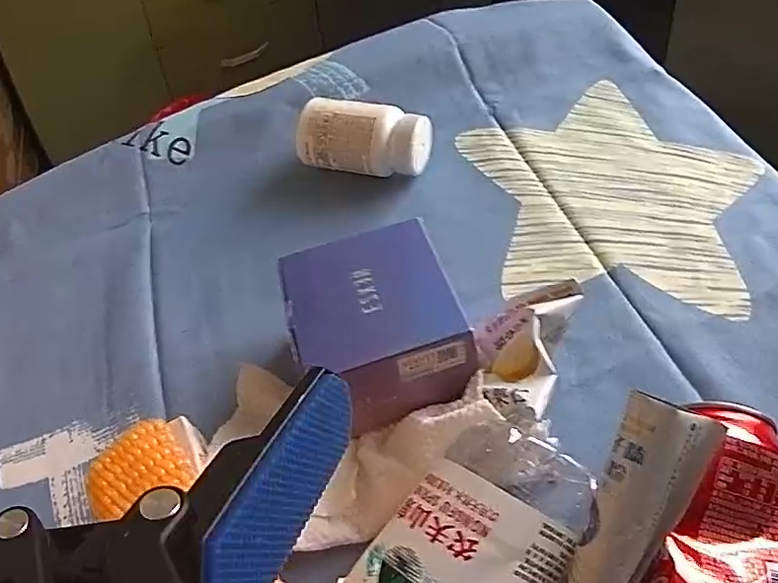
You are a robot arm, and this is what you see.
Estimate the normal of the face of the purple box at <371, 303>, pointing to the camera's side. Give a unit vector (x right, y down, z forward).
x=-0.15, y=-0.64, z=-0.76

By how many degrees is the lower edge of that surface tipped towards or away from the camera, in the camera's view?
39° towards the camera

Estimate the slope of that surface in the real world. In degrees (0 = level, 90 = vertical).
3°

